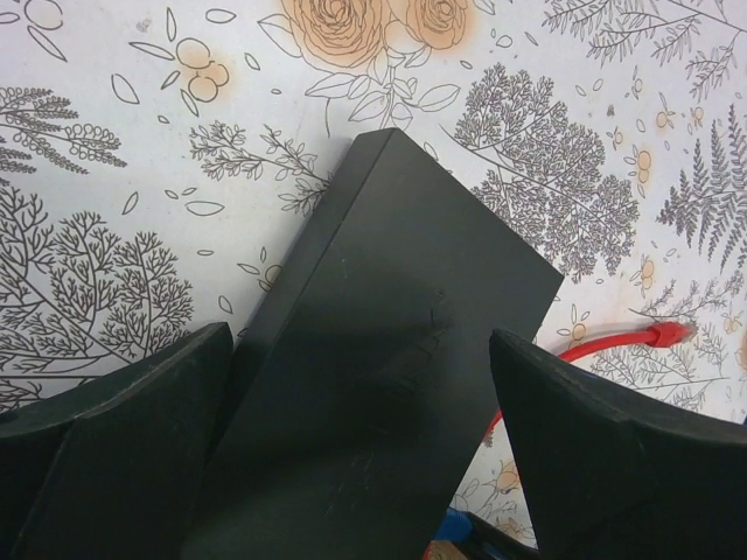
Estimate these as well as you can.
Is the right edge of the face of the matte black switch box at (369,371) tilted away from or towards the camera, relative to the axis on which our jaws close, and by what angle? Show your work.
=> Normal (right, down, forward): x=0.48, y=0.16, z=-0.86
Line between the fingertips: x=1.00, y=0.00, z=0.02
Result: 28 deg away
